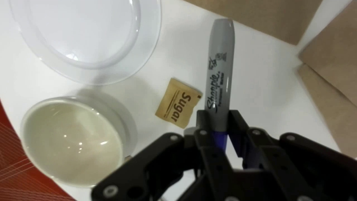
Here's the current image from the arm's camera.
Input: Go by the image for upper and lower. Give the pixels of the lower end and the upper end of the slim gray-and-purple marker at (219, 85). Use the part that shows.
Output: (217, 149) and (222, 18)
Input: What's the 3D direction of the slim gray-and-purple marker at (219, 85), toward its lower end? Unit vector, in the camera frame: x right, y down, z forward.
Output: [-0.01, 0.99, 0.17]
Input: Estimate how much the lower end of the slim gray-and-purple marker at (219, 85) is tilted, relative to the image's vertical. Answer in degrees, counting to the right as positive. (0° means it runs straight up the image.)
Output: -2
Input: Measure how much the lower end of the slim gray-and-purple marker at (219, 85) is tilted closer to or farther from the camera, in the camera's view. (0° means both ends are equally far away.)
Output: 6° farther from the camera.
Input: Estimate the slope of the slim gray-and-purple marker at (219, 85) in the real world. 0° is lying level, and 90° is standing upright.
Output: 14°.
